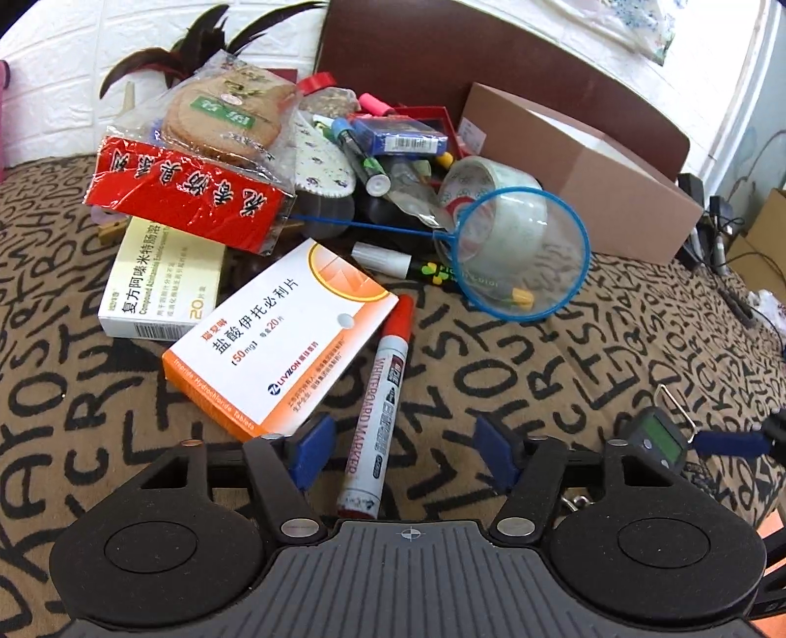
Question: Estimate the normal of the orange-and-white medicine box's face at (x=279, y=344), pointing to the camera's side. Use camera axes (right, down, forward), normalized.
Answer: [0.39, -0.60, -0.70]

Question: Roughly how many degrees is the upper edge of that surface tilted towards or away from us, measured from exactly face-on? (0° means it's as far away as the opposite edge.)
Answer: Away from us by 34°

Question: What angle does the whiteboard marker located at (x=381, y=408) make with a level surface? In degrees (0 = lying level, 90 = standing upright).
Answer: 0°

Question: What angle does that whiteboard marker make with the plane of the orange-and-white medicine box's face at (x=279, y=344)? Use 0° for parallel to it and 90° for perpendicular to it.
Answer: 5°

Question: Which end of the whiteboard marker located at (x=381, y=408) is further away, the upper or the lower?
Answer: The upper end

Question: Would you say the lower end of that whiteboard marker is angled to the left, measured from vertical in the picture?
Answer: Yes

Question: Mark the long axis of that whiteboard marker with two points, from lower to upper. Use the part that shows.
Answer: (x=361, y=520) and (x=402, y=294)

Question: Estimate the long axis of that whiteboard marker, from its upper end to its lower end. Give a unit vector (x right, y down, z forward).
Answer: [-0.13, 0.64, -0.75]

